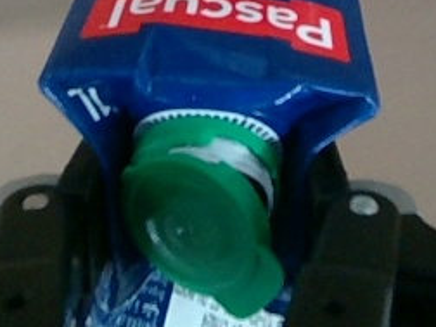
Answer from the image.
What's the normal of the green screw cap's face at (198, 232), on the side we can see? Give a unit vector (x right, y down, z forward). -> x=-0.35, y=0.53, z=-0.77
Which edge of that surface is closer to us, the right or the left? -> Right.
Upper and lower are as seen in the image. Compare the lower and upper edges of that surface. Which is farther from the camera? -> Lower.
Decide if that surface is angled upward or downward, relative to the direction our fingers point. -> Down.
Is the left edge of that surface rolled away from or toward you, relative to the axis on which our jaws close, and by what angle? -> Away by 18°.
